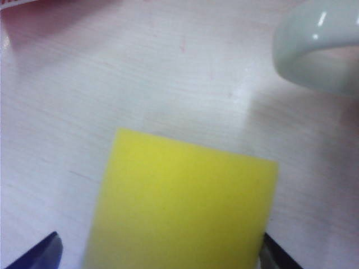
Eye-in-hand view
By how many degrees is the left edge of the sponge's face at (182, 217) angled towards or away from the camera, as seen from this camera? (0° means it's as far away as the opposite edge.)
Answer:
Away by 9 deg.
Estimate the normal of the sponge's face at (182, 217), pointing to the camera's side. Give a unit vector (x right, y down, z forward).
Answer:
[-0.16, -0.16, -0.97]
